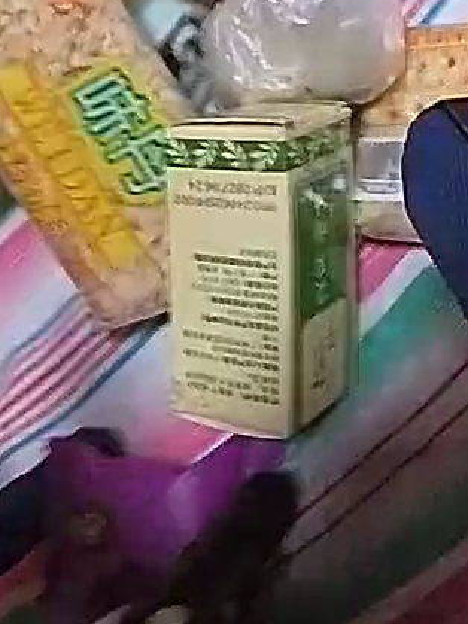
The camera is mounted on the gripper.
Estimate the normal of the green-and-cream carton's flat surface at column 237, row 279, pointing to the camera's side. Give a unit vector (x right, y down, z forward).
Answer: (-0.54, 0.31, -0.78)
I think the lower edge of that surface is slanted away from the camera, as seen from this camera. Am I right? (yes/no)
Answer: yes
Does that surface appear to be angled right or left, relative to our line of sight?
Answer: left
